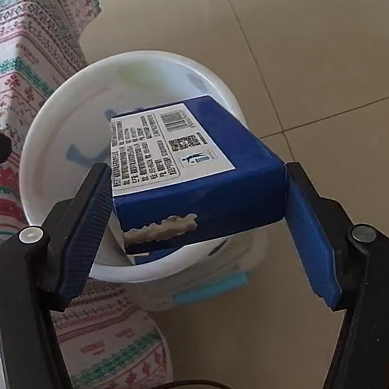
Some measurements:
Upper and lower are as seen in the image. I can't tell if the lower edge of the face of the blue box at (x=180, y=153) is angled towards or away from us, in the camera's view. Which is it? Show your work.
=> Normal (right, down, forward): x=-0.15, y=-0.82, z=-0.55
Result: Towards.
